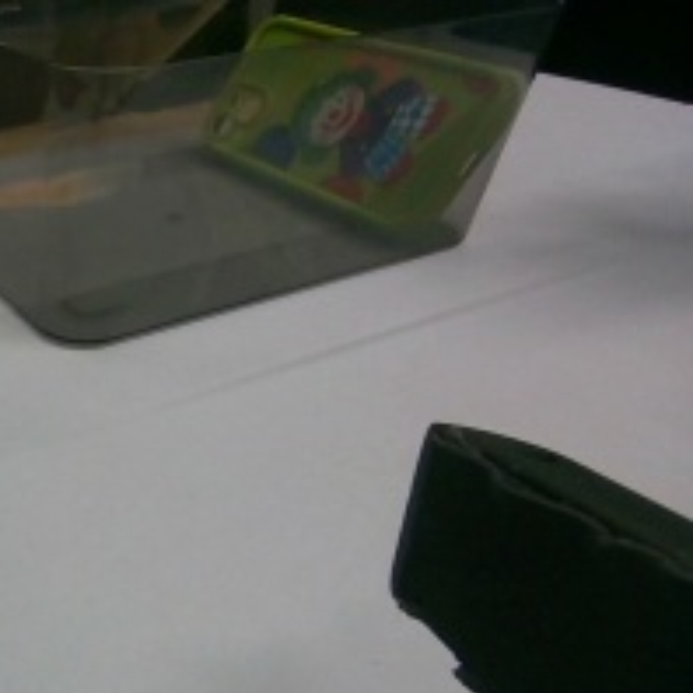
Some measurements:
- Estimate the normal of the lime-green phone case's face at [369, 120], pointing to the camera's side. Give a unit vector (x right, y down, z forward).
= (0.71, 0.49, -0.51)
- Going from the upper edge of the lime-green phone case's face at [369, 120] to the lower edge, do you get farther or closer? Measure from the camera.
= Farther.
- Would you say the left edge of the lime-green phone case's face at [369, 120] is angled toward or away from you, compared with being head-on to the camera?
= Toward.
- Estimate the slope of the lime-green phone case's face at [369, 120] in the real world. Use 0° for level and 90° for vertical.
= 90 degrees.
